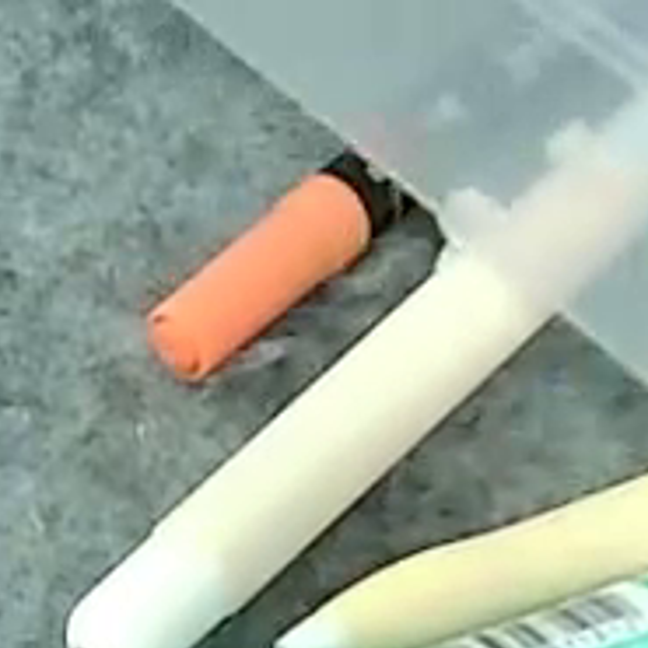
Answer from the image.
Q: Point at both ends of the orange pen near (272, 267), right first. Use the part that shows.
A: (389, 170) and (162, 359)
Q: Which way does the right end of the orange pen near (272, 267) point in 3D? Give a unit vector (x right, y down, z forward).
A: [0.68, -0.55, 0.48]
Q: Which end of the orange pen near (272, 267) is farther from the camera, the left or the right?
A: The right end
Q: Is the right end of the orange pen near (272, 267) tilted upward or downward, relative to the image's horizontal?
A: Upward
